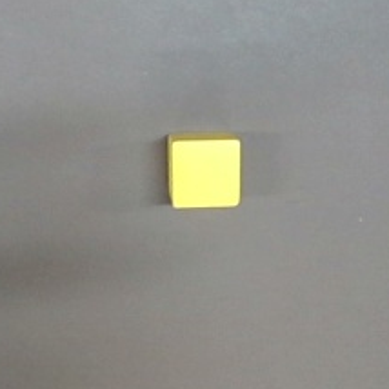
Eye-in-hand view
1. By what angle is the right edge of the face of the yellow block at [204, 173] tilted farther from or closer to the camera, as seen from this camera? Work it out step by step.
Normal (right, down, forward): [0.00, 0.22, -0.98]
Result: Farther by 1 degree.
